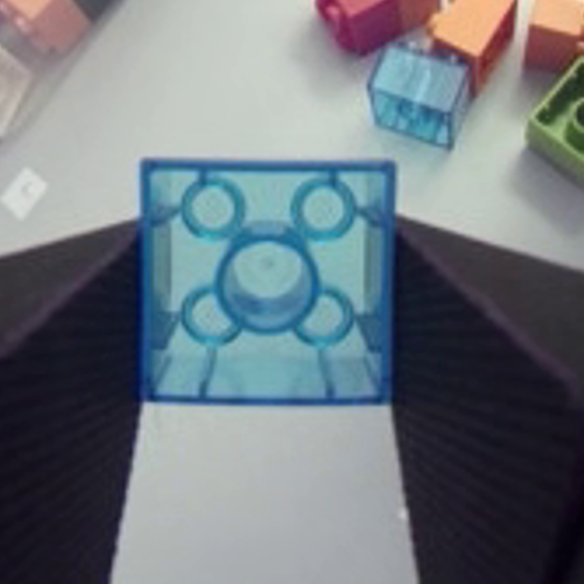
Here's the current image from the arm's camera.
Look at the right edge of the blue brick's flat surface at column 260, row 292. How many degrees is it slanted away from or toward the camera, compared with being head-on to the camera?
toward by 3 deg
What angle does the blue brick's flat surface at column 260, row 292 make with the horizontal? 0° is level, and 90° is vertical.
16 deg
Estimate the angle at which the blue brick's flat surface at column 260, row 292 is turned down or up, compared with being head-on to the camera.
down by 1 deg
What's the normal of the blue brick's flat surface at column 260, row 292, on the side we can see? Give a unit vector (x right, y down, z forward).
[-0.01, 0.02, -1.00]
